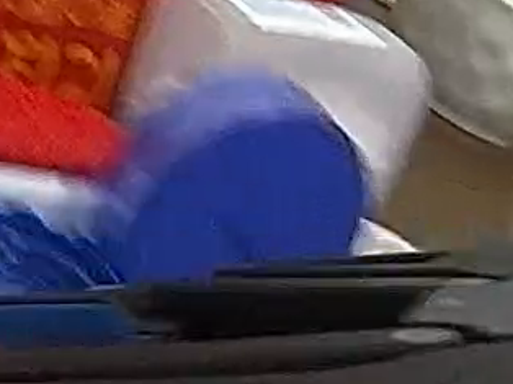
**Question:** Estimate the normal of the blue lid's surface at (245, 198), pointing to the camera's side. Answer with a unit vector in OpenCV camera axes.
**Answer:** x=0.41, y=0.45, z=-0.79

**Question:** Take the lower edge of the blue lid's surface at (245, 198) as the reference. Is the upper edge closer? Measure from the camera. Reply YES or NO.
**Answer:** YES

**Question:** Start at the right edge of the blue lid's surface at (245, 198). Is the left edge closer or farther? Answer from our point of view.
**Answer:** closer

